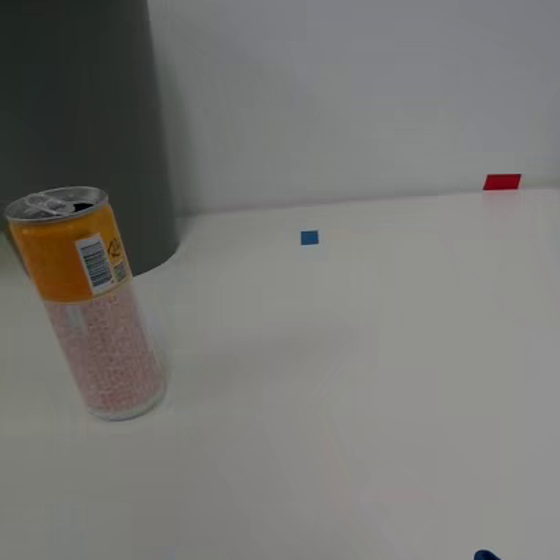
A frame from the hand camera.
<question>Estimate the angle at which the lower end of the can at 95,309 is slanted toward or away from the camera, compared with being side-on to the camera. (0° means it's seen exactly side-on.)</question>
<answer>26 degrees away from the camera</answer>
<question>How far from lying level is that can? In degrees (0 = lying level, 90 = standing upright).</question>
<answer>89 degrees</answer>
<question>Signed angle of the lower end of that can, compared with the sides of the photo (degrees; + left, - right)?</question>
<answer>-20</answer>
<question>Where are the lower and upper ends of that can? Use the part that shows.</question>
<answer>134,416 and 53,189</answer>
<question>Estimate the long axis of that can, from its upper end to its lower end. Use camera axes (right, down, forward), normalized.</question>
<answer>x=0.09, y=0.90, z=0.43</answer>
